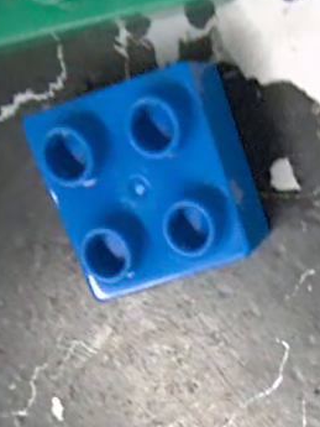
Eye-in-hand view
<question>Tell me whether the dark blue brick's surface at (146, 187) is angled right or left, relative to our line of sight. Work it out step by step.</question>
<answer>Normal (right, down, forward): [-0.30, 0.14, -0.94]
Result: left</answer>
